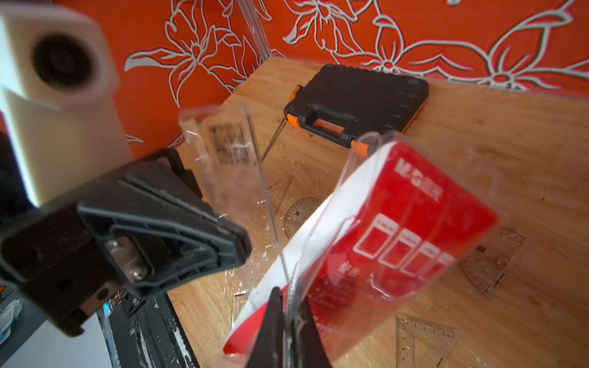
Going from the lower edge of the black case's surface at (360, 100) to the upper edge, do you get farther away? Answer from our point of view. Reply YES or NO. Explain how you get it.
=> Normal (right, down, forward): (-0.31, -0.51, -0.80)
Result: YES
